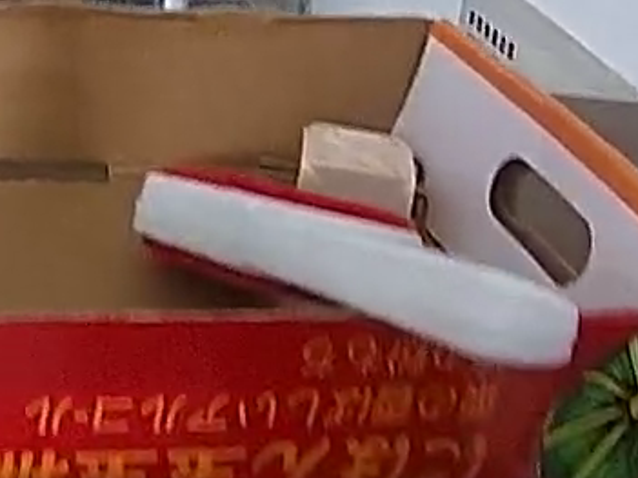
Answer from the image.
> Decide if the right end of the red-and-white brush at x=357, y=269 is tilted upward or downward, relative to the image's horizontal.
Down
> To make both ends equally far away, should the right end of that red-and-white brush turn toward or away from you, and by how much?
Turn it 63 degrees away from me
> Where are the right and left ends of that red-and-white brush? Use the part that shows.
x=573, y=346 and x=138, y=196
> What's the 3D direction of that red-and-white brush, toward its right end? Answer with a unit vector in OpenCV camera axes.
(0.45, 0.13, -0.88)
